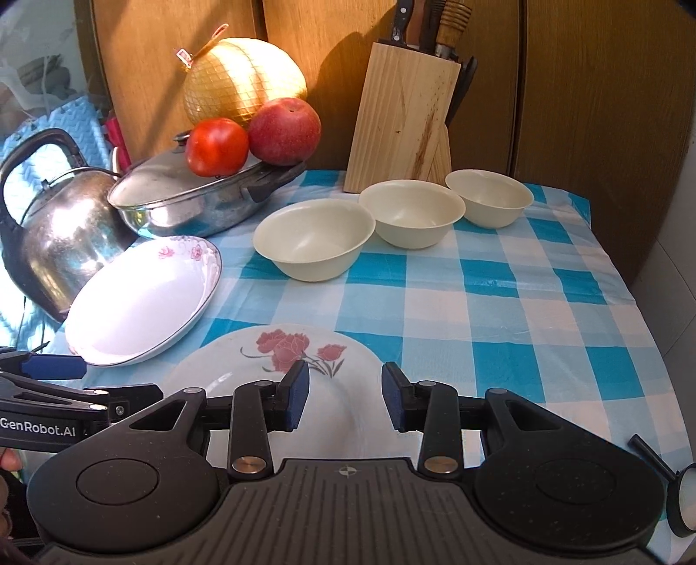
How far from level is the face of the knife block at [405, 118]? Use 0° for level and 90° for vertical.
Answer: 90 deg
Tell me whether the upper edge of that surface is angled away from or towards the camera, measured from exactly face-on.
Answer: Towards the camera
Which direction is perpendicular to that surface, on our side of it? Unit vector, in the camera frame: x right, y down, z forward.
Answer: [-0.18, 0.64, -0.74]
